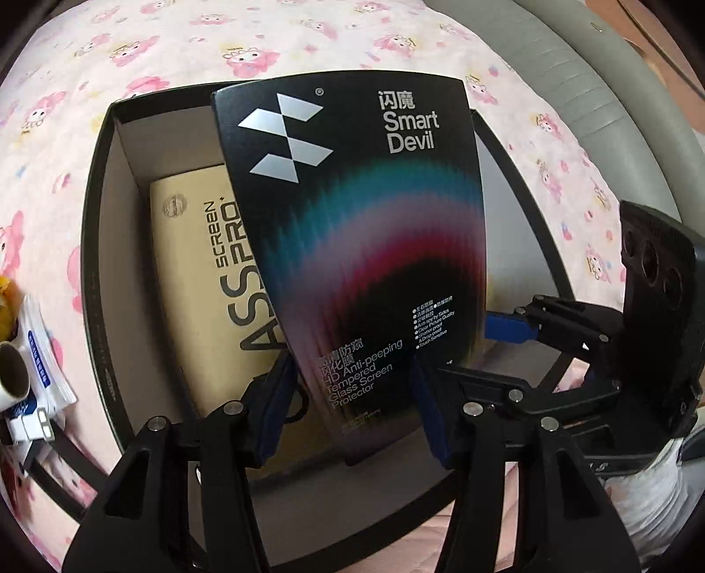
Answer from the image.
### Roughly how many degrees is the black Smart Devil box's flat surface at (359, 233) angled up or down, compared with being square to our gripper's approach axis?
3 degrees down

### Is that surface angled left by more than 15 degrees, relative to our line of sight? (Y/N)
N

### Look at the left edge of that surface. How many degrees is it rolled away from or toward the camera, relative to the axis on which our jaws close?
25 degrees toward the camera

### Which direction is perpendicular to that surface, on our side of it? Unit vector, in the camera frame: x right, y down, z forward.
x=0.44, y=0.27, z=-0.85

